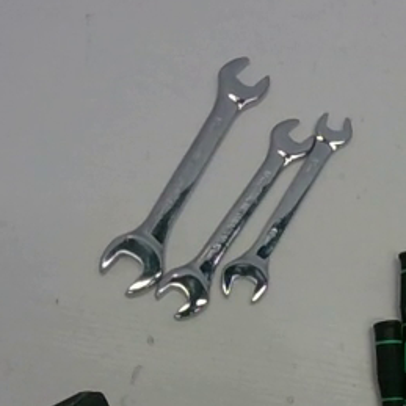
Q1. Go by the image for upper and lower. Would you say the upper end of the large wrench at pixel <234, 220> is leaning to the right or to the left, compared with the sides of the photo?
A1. Right

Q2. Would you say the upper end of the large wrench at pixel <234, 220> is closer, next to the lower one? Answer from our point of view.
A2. No

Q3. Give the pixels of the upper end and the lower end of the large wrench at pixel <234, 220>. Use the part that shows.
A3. <302, 124> and <169, 314>

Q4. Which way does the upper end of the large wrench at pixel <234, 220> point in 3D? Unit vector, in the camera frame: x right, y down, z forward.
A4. [0.56, -0.76, 0.33]

